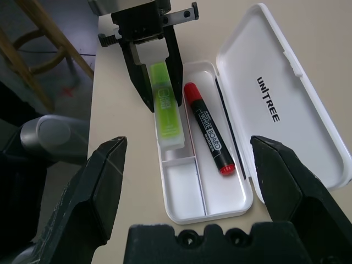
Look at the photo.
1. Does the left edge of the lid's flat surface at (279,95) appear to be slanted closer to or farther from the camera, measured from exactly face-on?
farther
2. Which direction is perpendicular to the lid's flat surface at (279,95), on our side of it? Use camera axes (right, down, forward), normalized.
x=-0.92, y=-0.06, z=-0.38
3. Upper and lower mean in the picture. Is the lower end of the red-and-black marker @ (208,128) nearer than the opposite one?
yep
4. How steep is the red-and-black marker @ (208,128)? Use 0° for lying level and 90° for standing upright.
0 degrees
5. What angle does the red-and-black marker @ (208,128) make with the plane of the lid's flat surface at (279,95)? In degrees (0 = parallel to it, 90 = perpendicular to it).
10 degrees
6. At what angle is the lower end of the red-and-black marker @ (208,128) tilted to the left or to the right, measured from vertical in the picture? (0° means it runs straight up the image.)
right by 25 degrees
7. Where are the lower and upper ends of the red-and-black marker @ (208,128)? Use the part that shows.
(229,174) and (186,83)
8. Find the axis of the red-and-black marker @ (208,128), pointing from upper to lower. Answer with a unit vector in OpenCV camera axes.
x=0.32, y=0.83, z=-0.47
